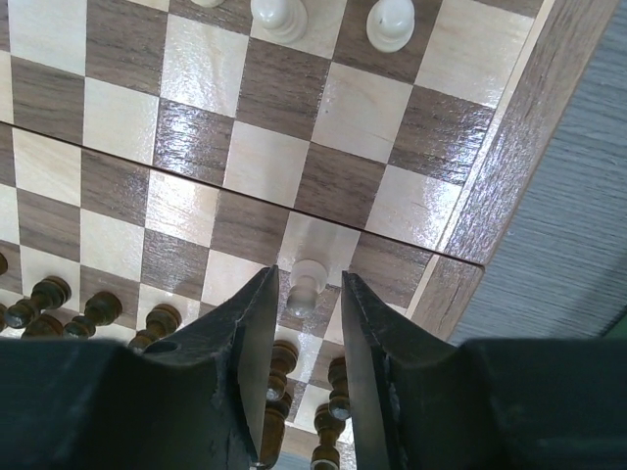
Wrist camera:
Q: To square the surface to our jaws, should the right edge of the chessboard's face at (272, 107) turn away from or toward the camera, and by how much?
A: Turn it away from the camera by 7°.
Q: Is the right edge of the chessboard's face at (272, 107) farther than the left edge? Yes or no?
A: No.
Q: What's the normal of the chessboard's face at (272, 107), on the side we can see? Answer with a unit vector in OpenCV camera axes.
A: (-0.12, 0.37, -0.92)
